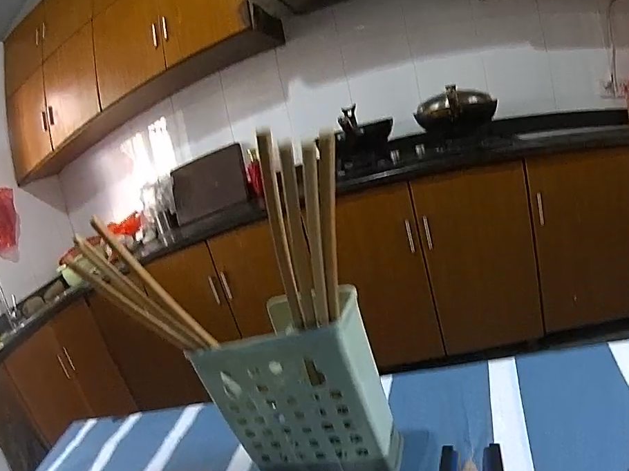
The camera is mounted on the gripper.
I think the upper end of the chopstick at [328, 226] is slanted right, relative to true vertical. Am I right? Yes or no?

Yes.

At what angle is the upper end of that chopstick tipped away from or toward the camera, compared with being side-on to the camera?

Toward the camera by 37 deg.

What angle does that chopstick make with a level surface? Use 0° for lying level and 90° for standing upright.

61 deg.

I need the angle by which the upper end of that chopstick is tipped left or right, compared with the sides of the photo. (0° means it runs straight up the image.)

Left by 2 deg.

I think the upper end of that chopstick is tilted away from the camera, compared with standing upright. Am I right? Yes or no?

No.

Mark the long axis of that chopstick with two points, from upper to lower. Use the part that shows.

[327, 132] and [334, 321]

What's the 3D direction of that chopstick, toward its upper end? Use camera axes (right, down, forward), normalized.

x=-0.07, y=-0.80, z=-0.59

